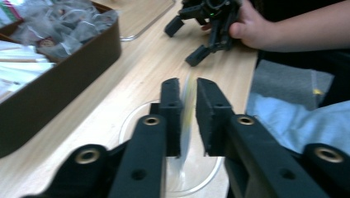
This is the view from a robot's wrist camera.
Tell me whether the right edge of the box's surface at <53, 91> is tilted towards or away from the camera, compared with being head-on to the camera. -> away from the camera
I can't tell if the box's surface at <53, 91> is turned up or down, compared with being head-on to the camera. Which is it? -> down
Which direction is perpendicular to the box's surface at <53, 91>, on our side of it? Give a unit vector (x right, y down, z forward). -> (0.90, 0.41, -0.17)
